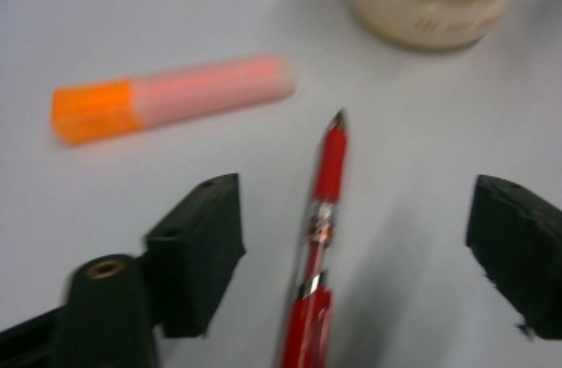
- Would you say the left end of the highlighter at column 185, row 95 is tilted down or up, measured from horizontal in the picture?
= Down
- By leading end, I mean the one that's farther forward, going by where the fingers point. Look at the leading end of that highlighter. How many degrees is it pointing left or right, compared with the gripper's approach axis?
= Right by 70 degrees
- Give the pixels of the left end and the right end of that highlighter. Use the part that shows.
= column 51, row 123 and column 293, row 71
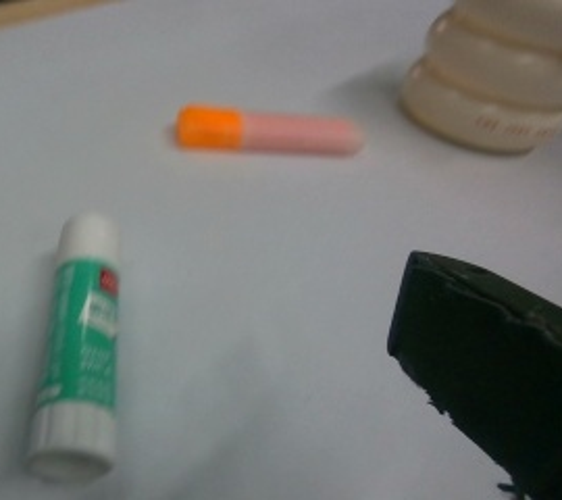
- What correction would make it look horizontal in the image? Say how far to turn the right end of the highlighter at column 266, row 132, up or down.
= Turn it up by 4 degrees
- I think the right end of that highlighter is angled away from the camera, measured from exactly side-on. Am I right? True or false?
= True
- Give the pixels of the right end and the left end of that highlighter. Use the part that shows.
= column 363, row 139 and column 177, row 126
